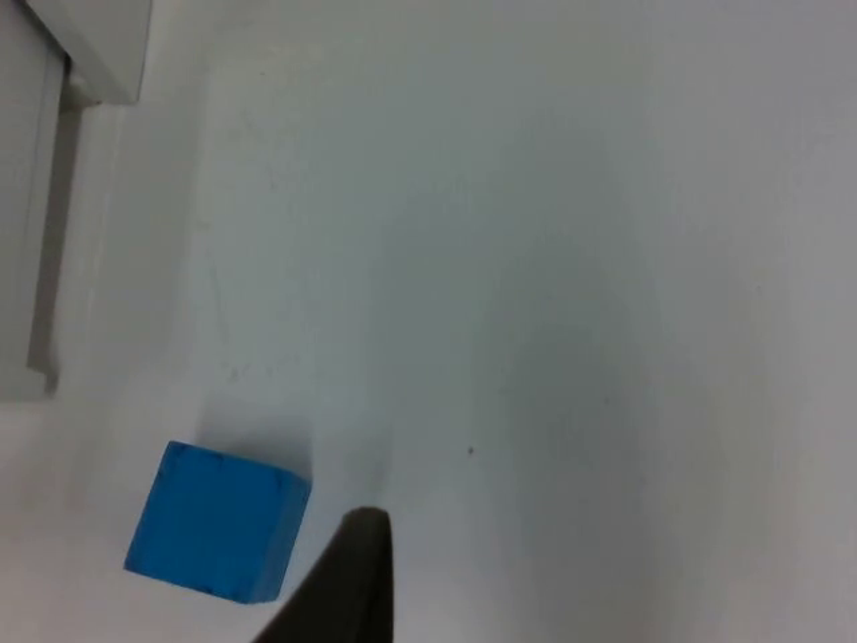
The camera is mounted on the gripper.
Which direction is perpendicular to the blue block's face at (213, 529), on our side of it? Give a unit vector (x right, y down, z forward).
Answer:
[-0.04, -0.30, -0.95]
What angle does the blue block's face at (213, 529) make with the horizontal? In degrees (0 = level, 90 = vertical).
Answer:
2°.
